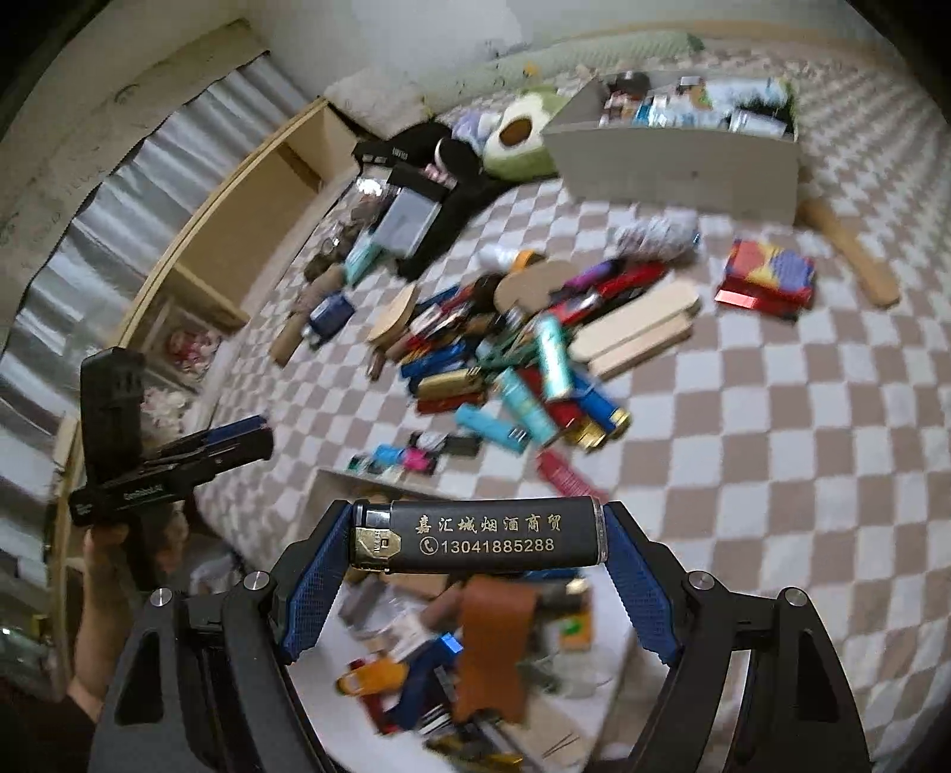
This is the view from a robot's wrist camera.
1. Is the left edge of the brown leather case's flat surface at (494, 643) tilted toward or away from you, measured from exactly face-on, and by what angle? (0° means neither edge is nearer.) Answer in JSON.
{"direction": "away", "degrees": 16}
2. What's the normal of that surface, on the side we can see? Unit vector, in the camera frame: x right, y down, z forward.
(-0.31, -0.31, -0.90)
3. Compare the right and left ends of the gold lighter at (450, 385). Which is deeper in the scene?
The left end
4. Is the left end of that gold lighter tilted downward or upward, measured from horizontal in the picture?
Down
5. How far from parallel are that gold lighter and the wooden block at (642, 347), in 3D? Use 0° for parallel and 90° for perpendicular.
22 deg
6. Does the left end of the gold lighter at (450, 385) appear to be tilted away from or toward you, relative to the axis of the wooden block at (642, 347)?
Away
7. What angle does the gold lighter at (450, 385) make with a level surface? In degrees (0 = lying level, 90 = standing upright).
1 deg
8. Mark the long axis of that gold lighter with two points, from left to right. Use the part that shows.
(415, 392) and (484, 378)
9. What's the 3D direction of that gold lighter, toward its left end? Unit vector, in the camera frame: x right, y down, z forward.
(-0.85, 0.16, 0.49)
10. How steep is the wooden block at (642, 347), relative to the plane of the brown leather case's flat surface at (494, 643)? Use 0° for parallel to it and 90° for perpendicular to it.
8 deg
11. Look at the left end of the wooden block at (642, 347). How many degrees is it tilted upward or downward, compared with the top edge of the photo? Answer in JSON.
{"direction": "down", "degrees": 28}
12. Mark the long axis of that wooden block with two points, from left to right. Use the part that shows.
(591, 375) and (691, 320)
